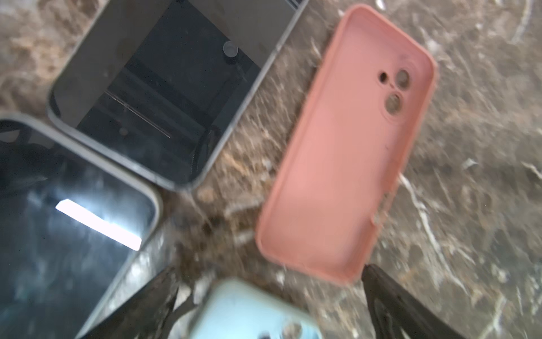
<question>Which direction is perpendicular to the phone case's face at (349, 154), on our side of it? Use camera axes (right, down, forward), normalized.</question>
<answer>x=0.25, y=0.06, z=-0.97</answer>
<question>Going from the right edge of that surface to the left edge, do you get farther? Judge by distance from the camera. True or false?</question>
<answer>false</answer>
